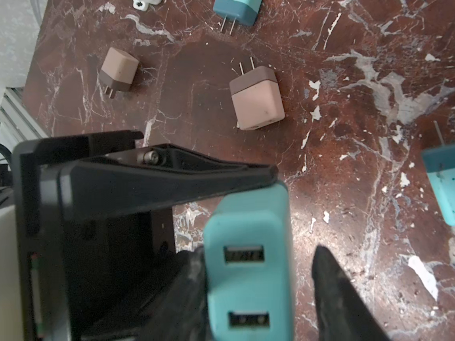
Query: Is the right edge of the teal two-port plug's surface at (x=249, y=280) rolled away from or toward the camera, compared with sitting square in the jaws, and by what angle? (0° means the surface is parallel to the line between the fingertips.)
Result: Toward by 7°.
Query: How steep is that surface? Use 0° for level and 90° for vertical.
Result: 24°.
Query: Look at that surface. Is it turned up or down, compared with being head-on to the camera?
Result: Down.
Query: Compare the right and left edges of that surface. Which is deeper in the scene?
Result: Left.
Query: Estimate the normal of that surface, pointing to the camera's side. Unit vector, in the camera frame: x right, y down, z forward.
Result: [-0.22, 0.21, -0.95]
